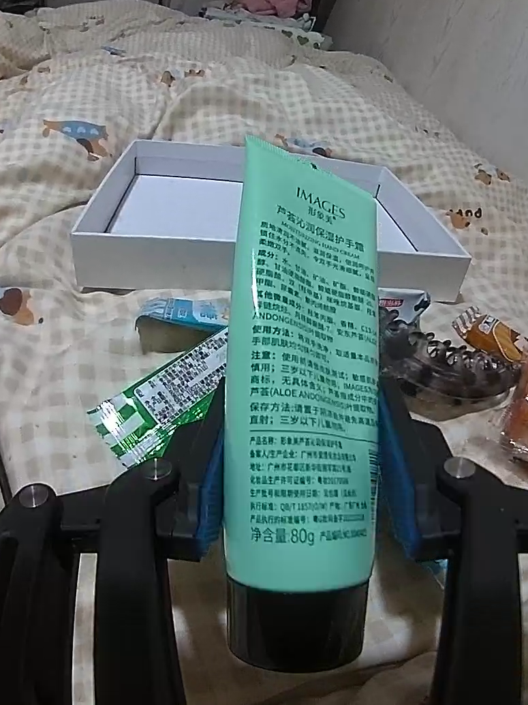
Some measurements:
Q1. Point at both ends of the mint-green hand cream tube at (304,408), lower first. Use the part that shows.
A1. (295,672) and (312,137)

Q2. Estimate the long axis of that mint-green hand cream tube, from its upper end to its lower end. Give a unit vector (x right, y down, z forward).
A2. [-0.07, 0.95, -0.32]

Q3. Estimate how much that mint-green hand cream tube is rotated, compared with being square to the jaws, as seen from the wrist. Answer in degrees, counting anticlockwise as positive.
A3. -3

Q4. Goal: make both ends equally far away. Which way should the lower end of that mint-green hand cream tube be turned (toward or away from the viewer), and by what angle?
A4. turn it 18° away from the viewer

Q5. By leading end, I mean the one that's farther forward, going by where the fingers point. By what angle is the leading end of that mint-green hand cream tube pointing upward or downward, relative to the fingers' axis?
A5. 46° up

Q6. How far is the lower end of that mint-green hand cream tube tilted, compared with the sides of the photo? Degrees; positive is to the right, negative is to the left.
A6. -2

